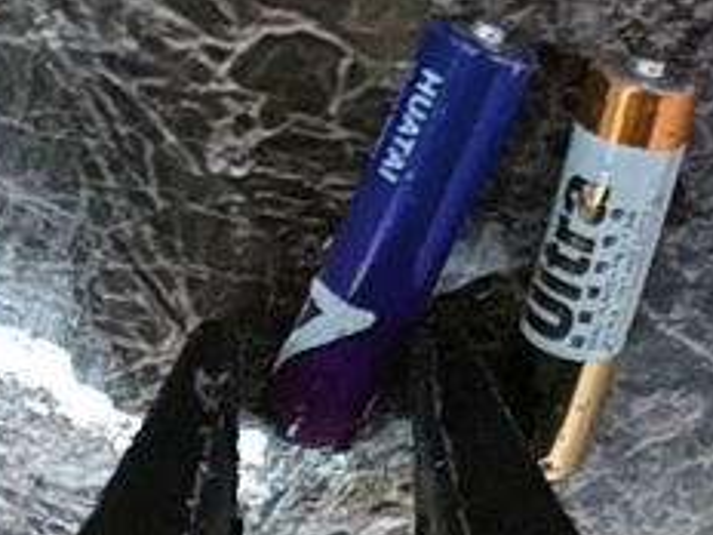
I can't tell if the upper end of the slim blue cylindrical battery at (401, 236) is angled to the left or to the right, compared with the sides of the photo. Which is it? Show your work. Ends: upper (502, 31); lower (293, 438)
Result: right
